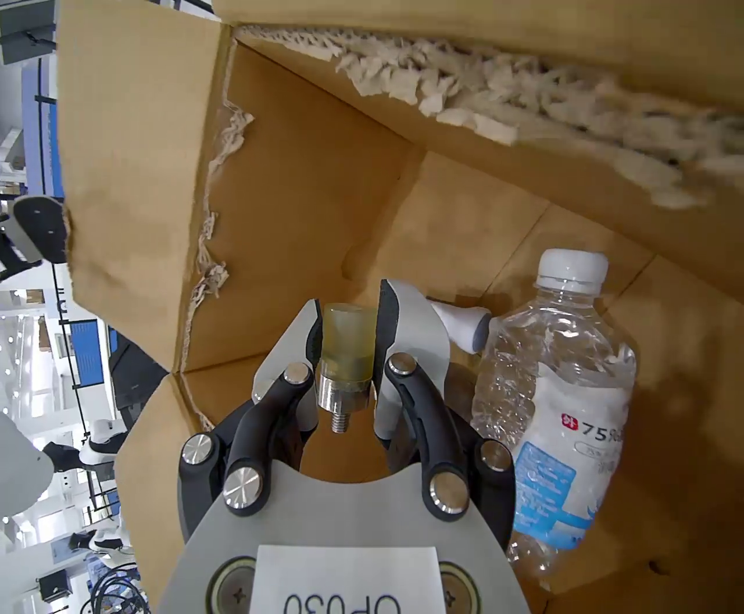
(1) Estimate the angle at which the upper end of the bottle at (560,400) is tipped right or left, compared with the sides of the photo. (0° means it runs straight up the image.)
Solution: 4° right
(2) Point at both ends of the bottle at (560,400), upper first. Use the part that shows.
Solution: (563,249) and (541,581)
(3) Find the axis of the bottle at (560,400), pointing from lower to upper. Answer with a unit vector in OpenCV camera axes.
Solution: x=0.11, y=-0.99, z=0.11
